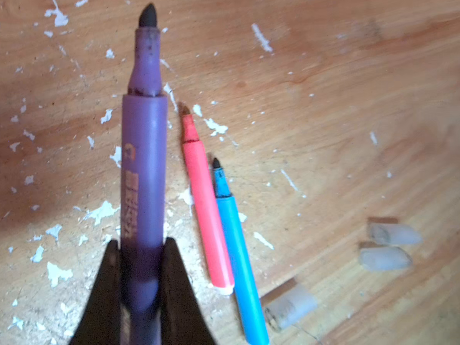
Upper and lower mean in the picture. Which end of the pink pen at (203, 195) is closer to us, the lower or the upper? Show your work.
Ends: lower (226, 295); upper (185, 114)
Axis, upper to lower (right, down, forward): [0.20, 0.97, 0.14]
Result: upper

